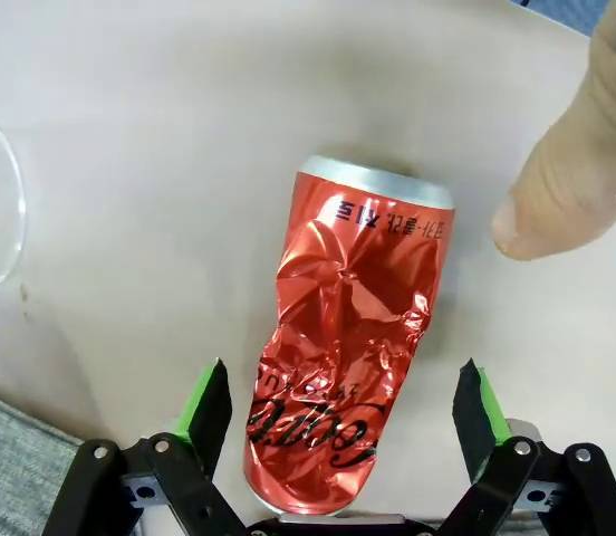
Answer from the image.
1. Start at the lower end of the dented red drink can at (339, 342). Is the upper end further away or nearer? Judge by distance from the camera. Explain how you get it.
Ends: upper (385, 170); lower (289, 513)
Axis, lower to upper (right, down, forward): [0.23, -0.95, -0.19]
Result: nearer
